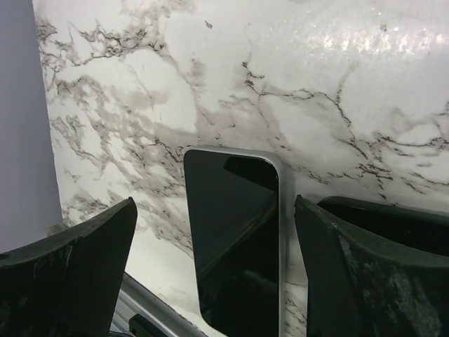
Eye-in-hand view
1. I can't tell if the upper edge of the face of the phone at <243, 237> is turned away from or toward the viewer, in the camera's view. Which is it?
Toward the viewer
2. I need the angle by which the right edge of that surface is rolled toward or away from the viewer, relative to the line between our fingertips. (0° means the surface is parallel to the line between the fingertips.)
Toward the viewer by 37 deg
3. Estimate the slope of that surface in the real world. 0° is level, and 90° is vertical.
2 deg
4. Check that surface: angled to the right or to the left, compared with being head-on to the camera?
To the left
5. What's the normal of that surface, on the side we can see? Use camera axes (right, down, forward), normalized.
x=-0.60, y=0.27, z=-0.75
